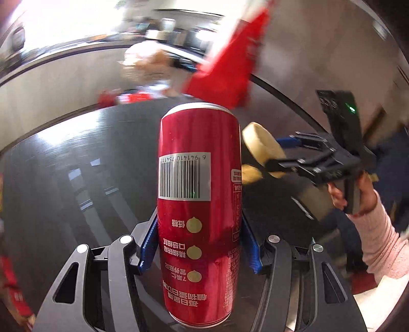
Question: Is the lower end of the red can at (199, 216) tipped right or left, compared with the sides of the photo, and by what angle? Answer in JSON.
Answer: {"direction": "none", "degrees": 0}

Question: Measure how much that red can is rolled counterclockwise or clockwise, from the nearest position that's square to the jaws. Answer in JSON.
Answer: {"direction": "none", "degrees": 0}

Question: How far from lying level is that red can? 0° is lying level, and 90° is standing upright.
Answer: 34 degrees.

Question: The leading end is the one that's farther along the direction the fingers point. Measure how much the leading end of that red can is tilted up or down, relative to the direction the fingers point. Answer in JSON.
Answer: {"direction": "up", "degrees": 70}

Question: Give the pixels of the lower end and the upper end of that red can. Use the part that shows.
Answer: (199, 327) and (199, 102)

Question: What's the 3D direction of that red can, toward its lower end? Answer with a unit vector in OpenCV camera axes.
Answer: x=0.00, y=0.99, z=-0.13

